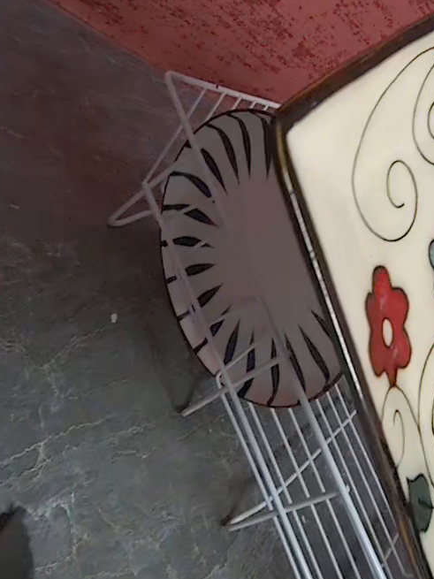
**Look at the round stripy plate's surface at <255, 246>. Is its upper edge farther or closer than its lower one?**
Closer

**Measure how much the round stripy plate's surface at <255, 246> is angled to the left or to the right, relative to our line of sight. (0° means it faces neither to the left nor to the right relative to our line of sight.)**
44° left

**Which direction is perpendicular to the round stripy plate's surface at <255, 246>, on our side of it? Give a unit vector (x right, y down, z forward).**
(-0.73, 0.22, -0.65)

